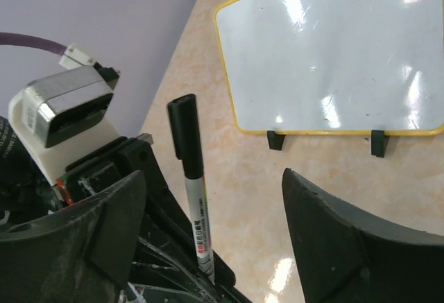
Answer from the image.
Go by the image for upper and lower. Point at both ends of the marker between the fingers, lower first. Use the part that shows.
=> (211, 283) and (180, 95)
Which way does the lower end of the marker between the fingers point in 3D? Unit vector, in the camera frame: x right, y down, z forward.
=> [0.08, 0.84, 0.54]
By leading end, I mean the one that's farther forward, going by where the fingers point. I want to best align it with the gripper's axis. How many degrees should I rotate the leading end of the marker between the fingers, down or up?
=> Turn it down by 70 deg
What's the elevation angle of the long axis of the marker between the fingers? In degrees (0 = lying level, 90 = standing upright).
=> 42 deg
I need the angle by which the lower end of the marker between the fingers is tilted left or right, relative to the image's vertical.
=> Right by 9 deg
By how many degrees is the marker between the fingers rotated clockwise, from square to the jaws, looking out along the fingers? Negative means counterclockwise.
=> -6
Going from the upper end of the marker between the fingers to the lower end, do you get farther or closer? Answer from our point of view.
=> Farther
